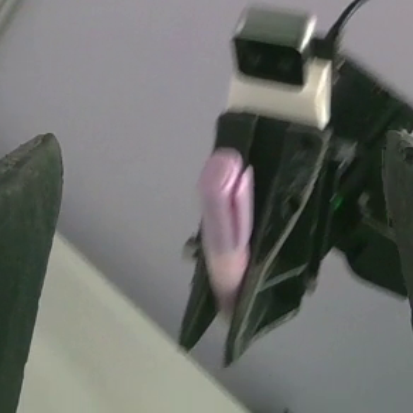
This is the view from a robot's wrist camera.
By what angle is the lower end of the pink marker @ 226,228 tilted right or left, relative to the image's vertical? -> 1 degree left
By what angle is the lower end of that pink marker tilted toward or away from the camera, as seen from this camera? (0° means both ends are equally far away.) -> 49 degrees away
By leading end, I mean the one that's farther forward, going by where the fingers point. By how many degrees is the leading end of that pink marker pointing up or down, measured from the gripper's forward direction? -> 73 degrees up
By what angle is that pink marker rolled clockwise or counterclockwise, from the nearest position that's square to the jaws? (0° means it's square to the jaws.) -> 1 degree clockwise
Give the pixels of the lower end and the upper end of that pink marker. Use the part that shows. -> 224,313 and 228,149
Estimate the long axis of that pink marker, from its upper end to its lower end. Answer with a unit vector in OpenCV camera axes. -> (0.00, 0.69, 0.72)
